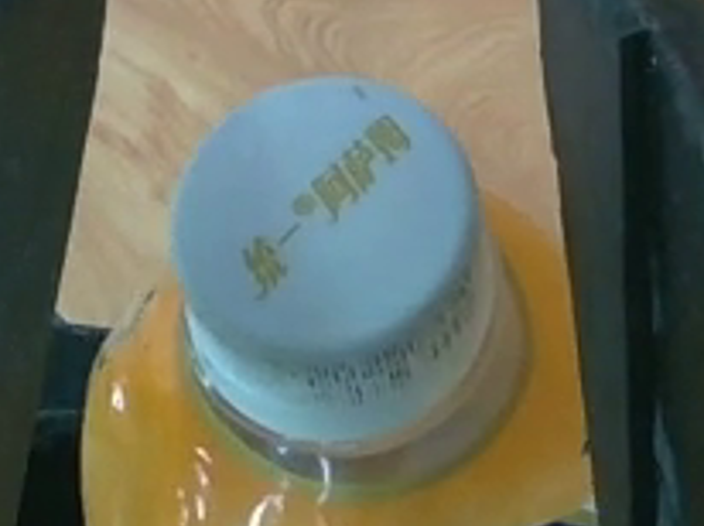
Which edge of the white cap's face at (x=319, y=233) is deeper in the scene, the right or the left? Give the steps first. Normal (right, down, forward): (-0.12, -0.38, -0.92)
Result: the left edge
